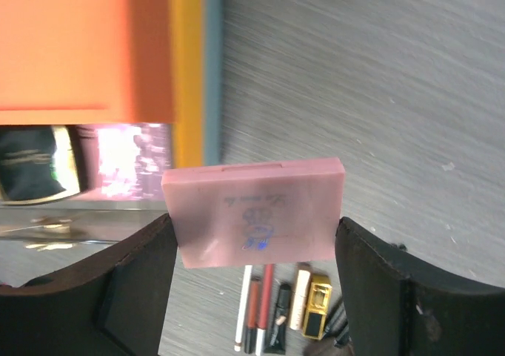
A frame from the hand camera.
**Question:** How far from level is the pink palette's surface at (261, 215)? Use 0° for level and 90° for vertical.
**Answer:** 23°

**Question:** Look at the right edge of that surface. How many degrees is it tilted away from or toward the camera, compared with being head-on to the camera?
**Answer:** 0°

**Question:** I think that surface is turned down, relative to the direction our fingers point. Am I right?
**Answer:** Nope

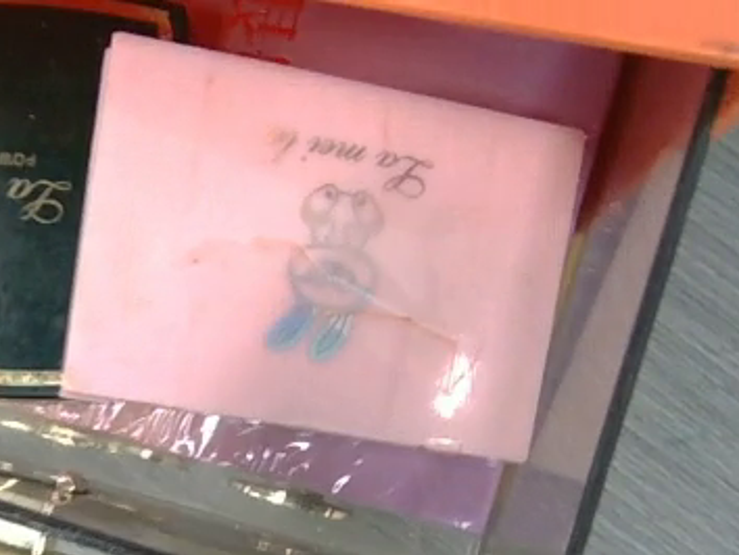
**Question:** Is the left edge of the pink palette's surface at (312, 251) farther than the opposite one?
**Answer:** Nope

